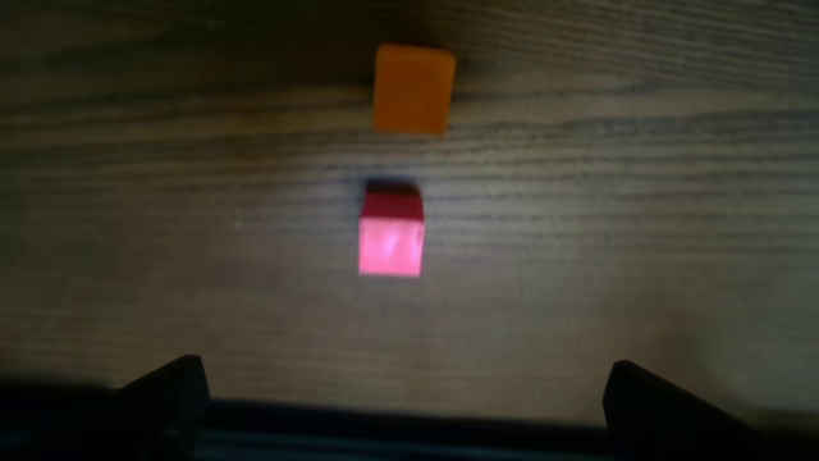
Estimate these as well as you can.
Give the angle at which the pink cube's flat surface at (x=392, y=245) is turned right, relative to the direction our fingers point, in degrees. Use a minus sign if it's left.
4
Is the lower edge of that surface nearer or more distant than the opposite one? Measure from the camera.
more distant
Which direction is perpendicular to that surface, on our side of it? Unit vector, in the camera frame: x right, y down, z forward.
[0.03, 0.44, -0.90]
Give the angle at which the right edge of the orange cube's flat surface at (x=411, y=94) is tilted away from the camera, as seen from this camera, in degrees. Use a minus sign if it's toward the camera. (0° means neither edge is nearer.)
1
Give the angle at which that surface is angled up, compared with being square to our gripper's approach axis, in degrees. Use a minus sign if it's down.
-5
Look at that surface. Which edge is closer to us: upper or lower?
the upper edge
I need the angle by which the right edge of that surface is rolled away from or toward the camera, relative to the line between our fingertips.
3 deg away from the camera
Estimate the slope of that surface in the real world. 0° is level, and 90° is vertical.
3 deg
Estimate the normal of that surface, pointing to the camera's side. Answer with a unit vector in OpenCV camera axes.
[0.02, 0.52, -0.86]
